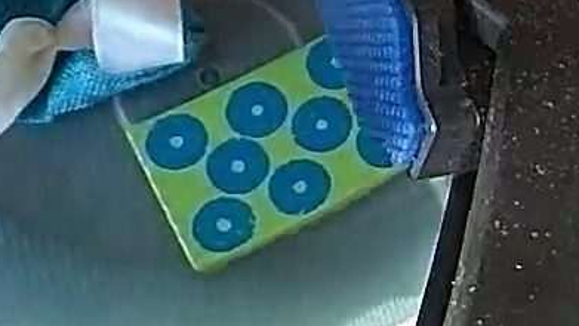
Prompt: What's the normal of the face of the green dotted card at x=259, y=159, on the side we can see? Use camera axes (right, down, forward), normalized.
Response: x=0.07, y=-0.15, z=-0.99

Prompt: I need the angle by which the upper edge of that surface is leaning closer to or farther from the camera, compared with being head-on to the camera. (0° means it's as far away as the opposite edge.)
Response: 9° farther from the camera

